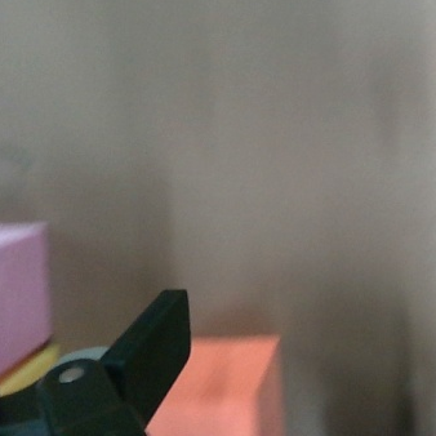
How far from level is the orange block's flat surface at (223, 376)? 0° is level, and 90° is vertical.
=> 84°.
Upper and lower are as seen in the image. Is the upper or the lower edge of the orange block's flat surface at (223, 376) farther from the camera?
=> Upper.
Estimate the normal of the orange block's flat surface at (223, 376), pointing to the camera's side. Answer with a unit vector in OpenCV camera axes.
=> [0.00, -0.99, -0.12]
